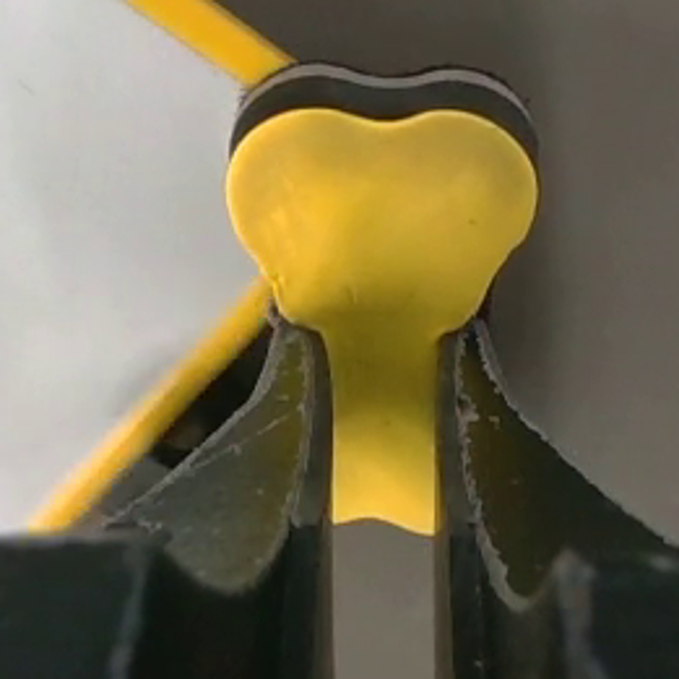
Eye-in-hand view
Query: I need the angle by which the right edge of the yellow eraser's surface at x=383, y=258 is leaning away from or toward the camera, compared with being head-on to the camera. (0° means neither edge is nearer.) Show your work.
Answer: Normal (right, down, forward): [-0.04, 0.40, -0.92]
Result: 0°
